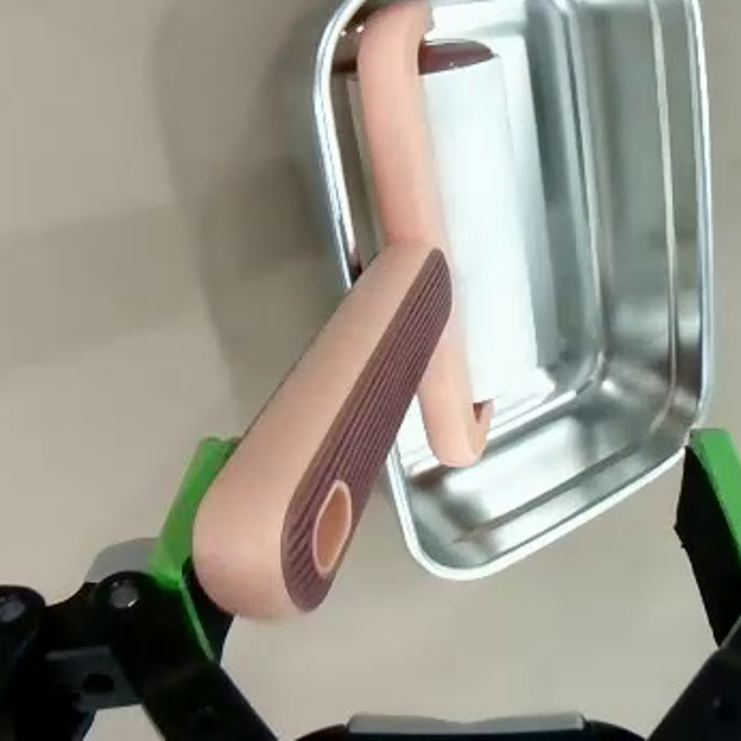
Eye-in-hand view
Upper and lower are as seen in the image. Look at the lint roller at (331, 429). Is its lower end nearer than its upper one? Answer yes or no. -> yes
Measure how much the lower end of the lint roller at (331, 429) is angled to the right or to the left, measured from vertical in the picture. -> 29 deg to the left
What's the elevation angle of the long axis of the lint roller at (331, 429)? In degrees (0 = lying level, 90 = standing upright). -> 48 deg
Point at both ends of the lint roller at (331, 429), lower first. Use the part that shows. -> (232, 612) and (431, 247)
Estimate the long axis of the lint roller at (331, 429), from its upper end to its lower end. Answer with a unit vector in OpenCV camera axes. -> [-0.28, 0.53, -0.80]
